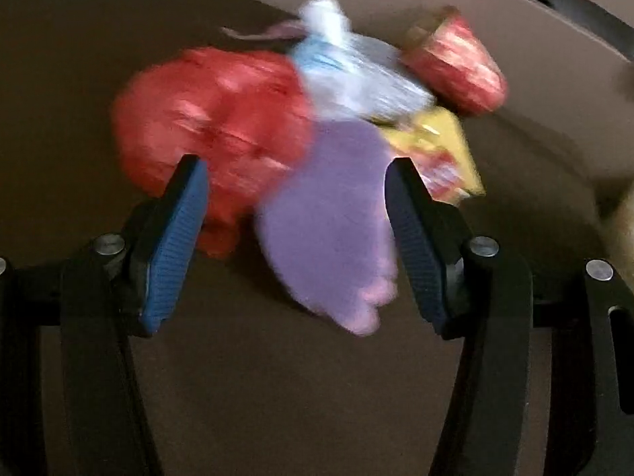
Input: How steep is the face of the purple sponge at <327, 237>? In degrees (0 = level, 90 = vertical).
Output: 38°.
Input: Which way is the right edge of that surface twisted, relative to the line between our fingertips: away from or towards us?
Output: Towards.
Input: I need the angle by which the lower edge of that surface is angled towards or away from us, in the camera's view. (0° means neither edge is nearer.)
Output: Towards by 11°.
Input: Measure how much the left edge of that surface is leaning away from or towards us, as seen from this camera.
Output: Away by 13°.
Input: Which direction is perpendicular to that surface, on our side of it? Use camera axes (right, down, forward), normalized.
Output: [-0.25, -0.18, -0.95]
